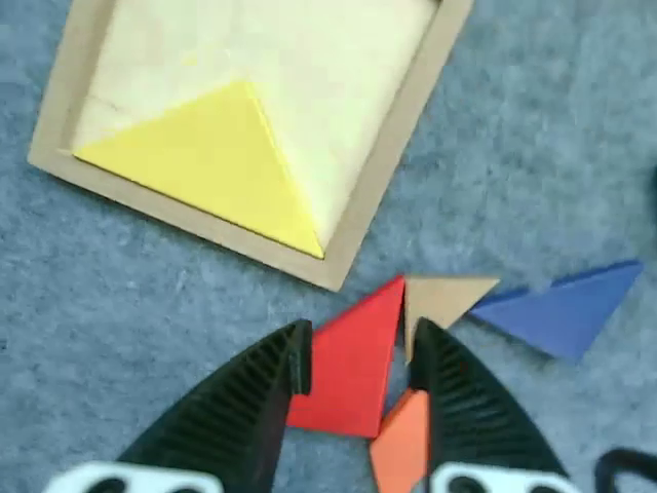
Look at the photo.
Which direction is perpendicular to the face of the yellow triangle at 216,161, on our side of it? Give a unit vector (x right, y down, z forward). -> [-0.05, 0.20, -0.98]
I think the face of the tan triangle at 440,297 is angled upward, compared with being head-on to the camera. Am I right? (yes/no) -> No.
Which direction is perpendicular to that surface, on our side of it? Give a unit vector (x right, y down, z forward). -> [-0.09, 0.26, -0.96]
